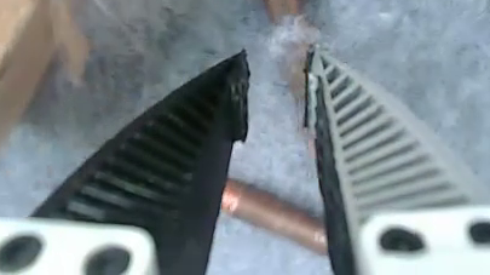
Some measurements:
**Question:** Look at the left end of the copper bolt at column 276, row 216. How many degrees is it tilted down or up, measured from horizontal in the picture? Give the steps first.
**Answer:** Ends: left column 223, row 192; right column 330, row 241
Result: 25° up.

